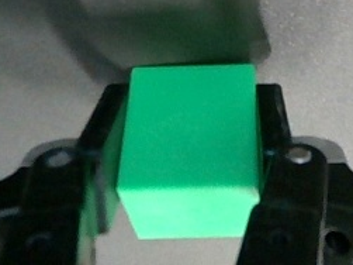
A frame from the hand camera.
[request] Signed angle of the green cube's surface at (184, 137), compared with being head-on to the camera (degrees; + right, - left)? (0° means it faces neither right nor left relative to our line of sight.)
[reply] -5
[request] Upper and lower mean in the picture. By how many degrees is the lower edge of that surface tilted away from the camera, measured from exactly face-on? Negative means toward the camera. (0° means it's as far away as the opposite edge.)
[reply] -26
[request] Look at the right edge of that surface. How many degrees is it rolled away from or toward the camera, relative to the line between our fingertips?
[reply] 0°
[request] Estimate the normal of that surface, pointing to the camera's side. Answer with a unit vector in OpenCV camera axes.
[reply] (-0.08, -0.45, -0.89)
